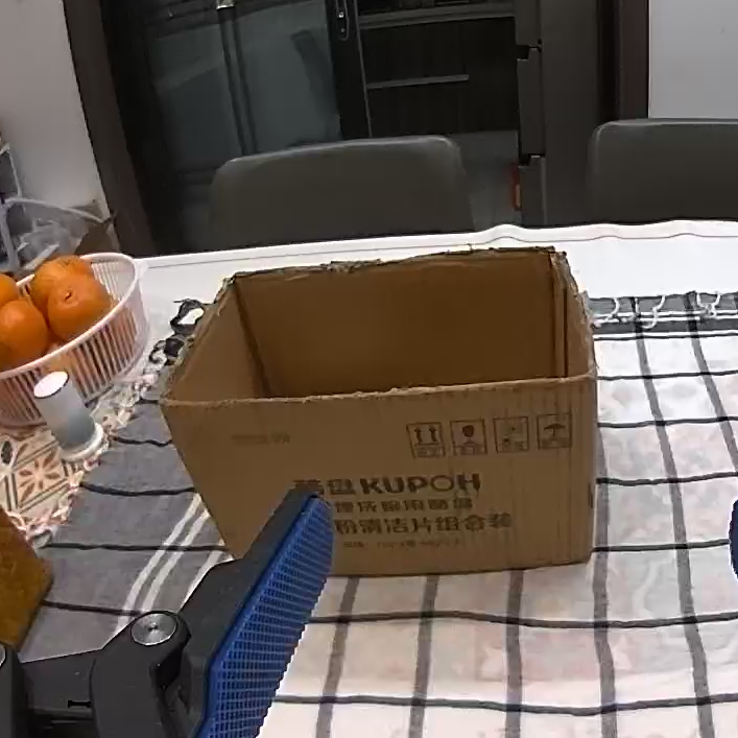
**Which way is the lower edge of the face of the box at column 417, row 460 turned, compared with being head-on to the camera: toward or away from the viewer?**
away

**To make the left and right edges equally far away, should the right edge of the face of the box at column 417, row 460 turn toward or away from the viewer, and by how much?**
turn it 6 degrees away from the viewer

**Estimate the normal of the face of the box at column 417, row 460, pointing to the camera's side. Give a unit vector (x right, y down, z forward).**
x=-0.14, y=0.60, z=-0.79

